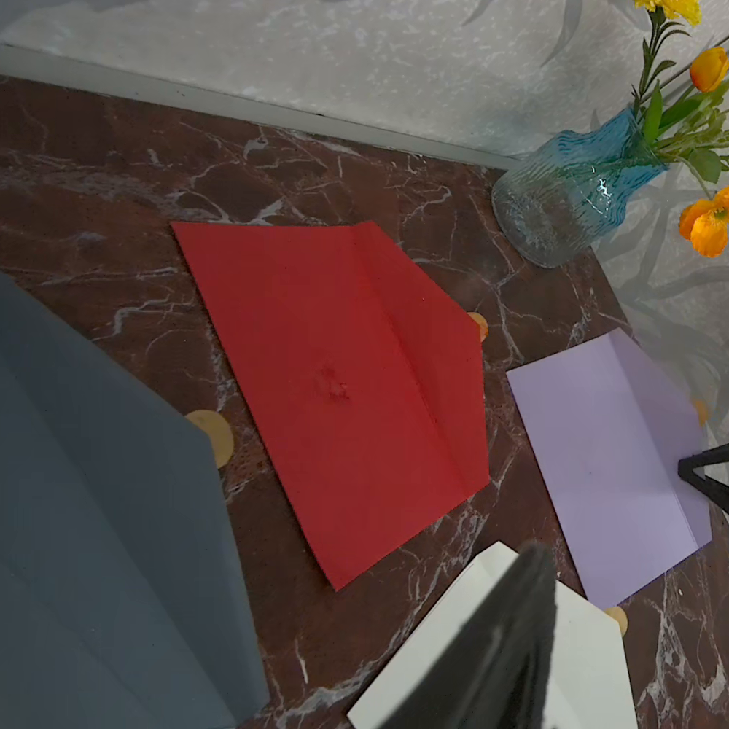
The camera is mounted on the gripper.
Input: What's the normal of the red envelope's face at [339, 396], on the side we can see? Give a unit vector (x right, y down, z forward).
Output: x=0.53, y=-0.39, z=-0.75
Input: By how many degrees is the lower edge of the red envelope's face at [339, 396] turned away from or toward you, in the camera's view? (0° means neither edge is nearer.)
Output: 25 deg toward.
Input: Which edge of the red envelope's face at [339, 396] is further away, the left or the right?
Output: Right.
